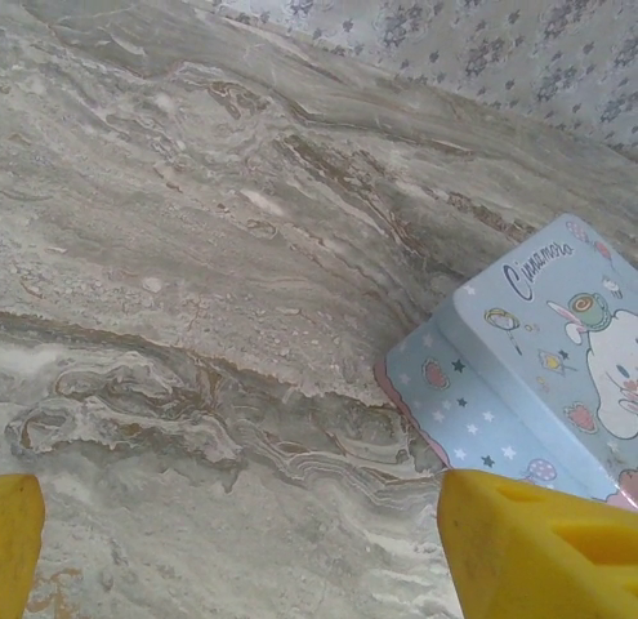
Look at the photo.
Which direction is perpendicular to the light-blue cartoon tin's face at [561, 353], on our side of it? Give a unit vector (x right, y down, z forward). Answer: x=0.46, y=-0.53, z=-0.71
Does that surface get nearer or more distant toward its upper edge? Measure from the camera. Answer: more distant
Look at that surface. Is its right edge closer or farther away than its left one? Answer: farther away
